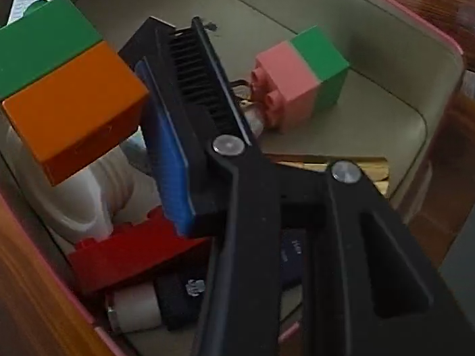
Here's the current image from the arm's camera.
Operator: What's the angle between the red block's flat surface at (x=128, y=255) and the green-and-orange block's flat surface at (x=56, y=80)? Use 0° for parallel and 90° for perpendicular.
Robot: 16°
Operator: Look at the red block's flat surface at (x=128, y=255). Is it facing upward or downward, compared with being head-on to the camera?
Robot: up
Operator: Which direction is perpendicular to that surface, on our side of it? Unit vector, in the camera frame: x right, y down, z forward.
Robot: [0.07, -0.38, -0.92]
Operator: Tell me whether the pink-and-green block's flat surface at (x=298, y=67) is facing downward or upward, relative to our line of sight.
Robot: up
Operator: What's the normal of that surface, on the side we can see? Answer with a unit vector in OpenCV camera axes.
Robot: [0.04, -0.38, -0.92]
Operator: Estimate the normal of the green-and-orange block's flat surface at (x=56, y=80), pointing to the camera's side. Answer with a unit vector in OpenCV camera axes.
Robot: [0.29, -0.23, -0.93]
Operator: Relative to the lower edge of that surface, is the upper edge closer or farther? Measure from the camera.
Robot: farther
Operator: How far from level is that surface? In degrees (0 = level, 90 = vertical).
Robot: 17°
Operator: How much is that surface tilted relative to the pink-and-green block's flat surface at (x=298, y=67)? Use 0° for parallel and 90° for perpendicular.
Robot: 17°
